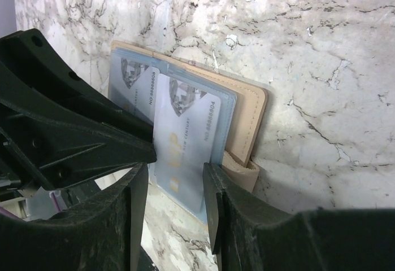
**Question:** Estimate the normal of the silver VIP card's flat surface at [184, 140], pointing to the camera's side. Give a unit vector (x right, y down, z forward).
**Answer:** x=-0.64, y=0.25, z=-0.73

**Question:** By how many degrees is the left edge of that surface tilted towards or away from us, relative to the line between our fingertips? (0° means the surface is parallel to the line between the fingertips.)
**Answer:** Away from us by 43°.

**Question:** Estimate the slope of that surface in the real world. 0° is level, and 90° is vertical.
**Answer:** 7°.

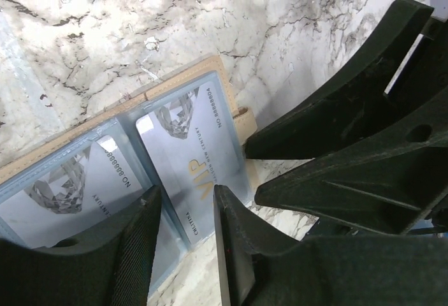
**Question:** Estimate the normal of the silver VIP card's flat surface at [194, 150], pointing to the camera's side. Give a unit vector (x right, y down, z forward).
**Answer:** x=0.73, y=0.11, z=-0.68

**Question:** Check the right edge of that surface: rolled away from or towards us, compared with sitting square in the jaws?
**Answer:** Away from us.

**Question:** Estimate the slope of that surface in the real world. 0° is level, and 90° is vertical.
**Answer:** 3°.

